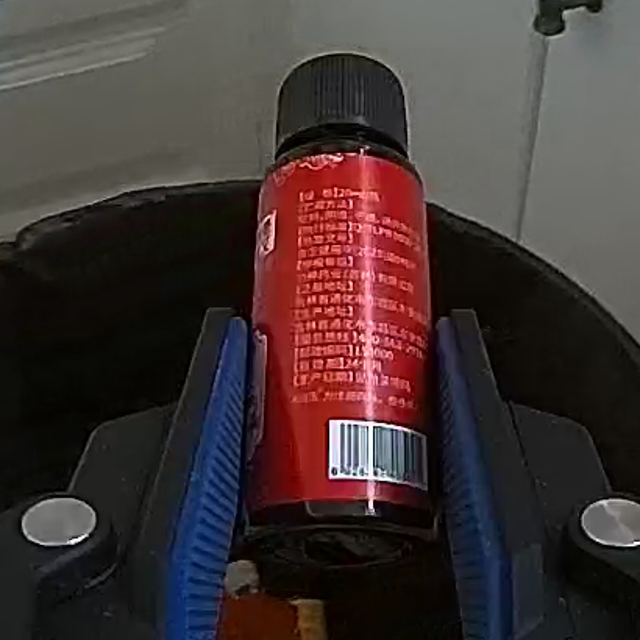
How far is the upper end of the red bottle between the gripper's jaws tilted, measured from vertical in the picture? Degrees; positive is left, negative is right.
1

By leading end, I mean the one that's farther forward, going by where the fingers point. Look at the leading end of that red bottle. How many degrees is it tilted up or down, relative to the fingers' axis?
35 deg up

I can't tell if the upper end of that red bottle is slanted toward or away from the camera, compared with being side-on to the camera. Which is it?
away from the camera

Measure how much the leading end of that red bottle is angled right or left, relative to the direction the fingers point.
1 deg left

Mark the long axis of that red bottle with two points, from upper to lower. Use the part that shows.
(x=336, y=54) and (x=345, y=536)

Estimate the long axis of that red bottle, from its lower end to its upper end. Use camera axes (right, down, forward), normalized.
x=0.00, y=-0.89, z=0.46

